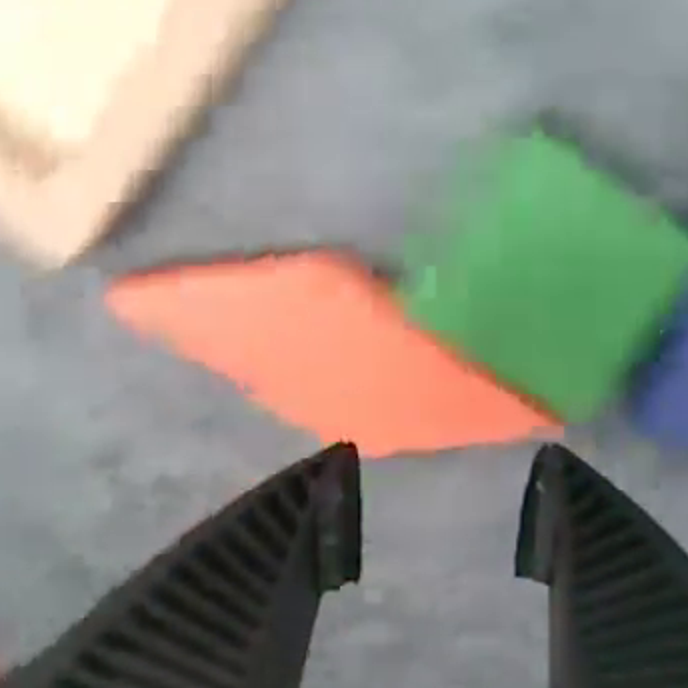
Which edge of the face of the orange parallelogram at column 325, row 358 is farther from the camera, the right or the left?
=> the left edge
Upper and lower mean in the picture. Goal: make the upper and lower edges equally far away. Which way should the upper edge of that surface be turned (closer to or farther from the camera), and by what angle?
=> turn it 28° farther from the camera
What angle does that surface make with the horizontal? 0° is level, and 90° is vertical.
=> 7°
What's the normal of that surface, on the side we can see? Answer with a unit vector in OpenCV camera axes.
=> [-0.12, 0.45, -0.89]
